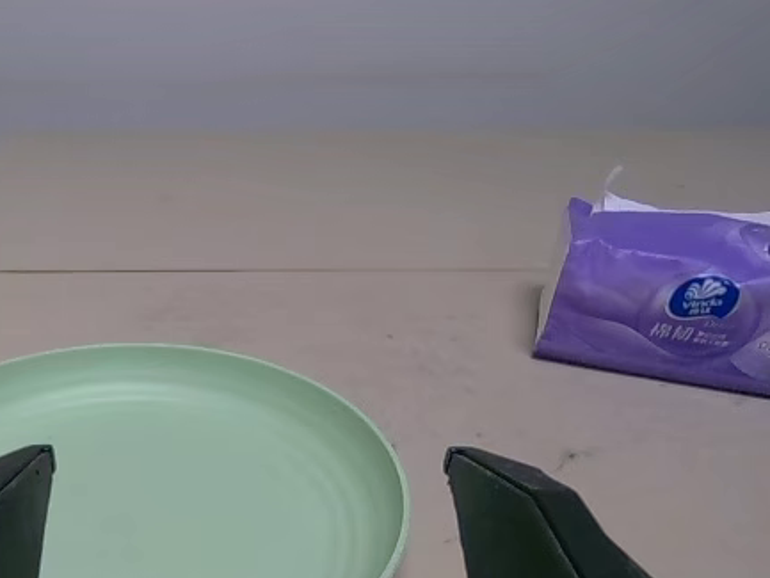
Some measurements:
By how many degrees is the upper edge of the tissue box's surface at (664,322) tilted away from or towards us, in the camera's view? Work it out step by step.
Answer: Normal (right, down, forward): x=-0.19, y=0.32, z=-0.93
Result: 22° towards
